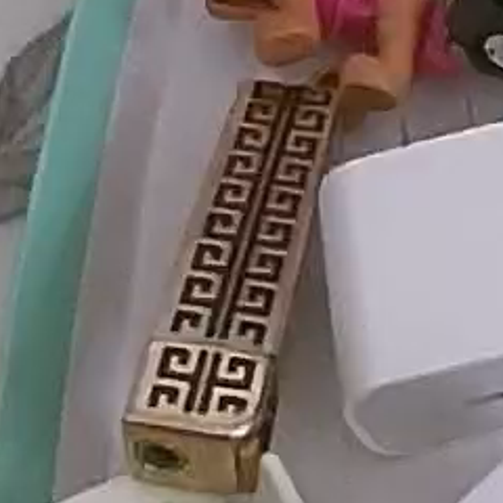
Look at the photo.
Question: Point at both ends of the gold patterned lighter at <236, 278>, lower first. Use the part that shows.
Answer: <183, 493> and <297, 66>

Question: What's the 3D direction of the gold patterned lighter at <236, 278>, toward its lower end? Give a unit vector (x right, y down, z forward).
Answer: (-0.19, 0.72, -0.67)

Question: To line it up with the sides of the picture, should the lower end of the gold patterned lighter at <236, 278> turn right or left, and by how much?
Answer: Turn it 15° right.

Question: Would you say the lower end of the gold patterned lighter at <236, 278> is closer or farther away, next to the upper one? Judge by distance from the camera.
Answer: Closer.

